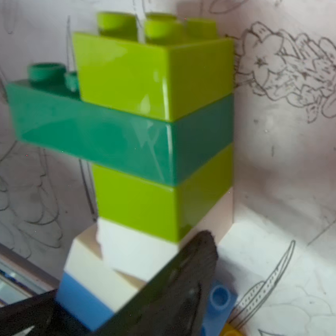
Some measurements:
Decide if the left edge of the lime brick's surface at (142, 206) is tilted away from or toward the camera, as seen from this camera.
Away

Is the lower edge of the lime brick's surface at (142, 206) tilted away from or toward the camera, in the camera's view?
Away

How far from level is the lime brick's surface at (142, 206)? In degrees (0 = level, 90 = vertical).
0 degrees

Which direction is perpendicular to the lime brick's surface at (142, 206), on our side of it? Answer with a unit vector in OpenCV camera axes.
(-0.65, 0.44, -0.62)

